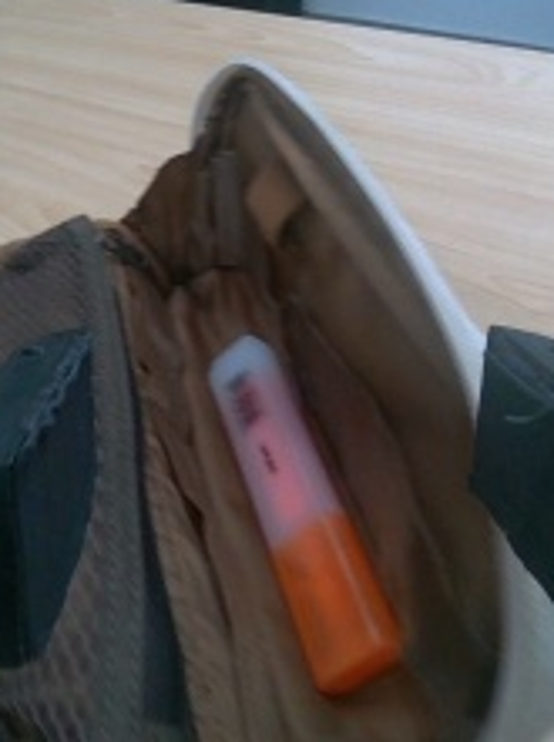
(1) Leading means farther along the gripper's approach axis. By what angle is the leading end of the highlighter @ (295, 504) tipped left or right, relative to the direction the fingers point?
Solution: left by 17°
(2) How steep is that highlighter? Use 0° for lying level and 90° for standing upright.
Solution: 3°
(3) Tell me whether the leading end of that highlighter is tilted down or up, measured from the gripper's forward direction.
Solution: up
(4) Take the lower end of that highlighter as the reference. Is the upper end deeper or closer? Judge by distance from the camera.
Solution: deeper
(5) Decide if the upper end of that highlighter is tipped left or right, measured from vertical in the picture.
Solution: left
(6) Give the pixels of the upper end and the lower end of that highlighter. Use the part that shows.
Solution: (231, 341) and (367, 685)
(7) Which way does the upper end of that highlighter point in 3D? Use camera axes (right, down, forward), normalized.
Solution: x=-0.31, y=-0.71, z=0.64
